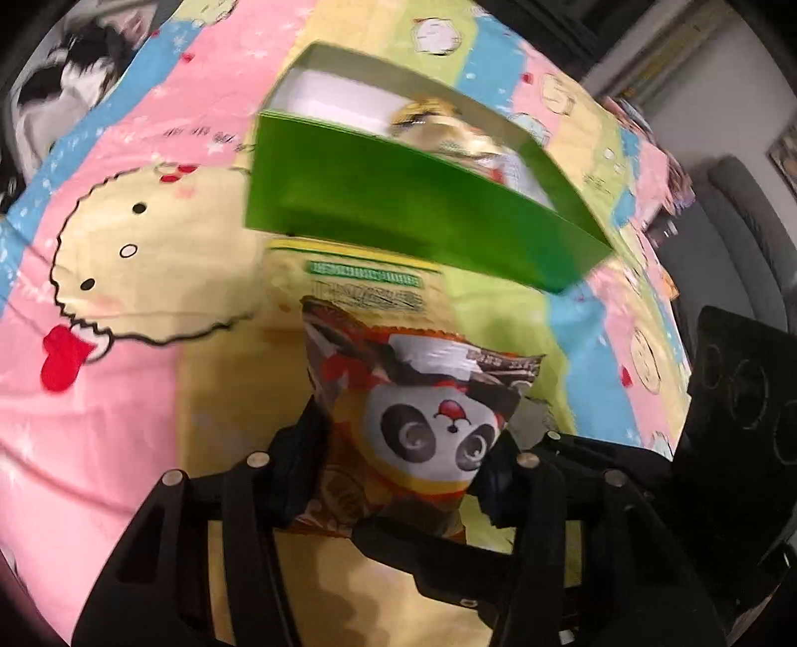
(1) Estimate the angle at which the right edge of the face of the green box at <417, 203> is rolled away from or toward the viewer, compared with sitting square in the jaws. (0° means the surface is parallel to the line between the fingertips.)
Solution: 6 degrees away from the viewer
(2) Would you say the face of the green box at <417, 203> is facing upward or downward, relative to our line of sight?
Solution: Downward
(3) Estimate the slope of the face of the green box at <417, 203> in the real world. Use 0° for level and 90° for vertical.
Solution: 89 degrees
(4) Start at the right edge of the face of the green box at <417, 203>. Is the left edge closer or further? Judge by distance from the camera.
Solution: Closer
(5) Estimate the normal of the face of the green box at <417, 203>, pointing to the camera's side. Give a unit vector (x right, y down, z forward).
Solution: x=0.11, y=0.89, z=-0.44
